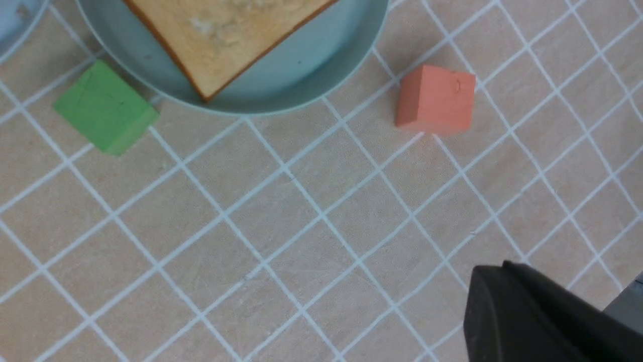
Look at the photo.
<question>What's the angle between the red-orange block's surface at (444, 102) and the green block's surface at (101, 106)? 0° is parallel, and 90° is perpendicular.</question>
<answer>1°</answer>
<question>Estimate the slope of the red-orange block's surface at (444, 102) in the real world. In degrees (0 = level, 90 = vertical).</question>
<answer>2°</answer>
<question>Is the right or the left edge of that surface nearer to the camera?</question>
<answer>The left edge</answer>
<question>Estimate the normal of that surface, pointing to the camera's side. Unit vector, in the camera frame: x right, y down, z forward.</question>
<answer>x=0.23, y=0.01, z=-0.97</answer>
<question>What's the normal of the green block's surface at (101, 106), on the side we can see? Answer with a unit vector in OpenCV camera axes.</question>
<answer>x=0.20, y=0.00, z=-0.98</answer>
